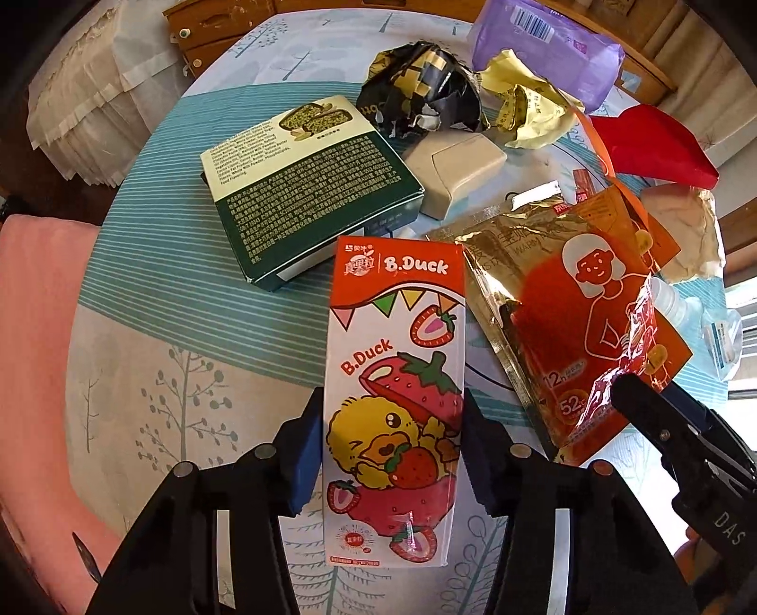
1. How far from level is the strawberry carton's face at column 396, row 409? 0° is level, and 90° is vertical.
1°.
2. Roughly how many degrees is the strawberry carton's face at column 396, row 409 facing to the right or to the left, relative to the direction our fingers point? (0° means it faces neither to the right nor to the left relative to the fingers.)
0°.
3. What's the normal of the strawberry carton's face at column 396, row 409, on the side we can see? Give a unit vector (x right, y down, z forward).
(-0.03, -0.23, -0.97)
